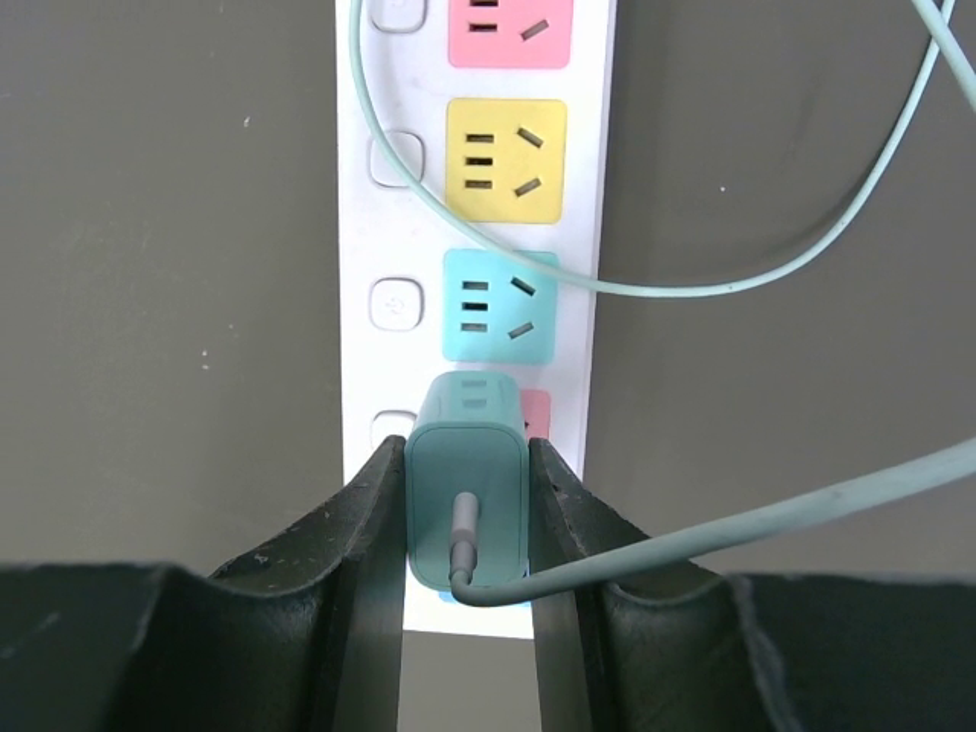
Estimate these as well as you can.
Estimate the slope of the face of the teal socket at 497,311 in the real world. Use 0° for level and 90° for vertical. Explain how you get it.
Normal (right, down, forward): (-0.06, 0.19, -0.98)
Up: (-0.07, 0.23, -0.97)
Result: 2°
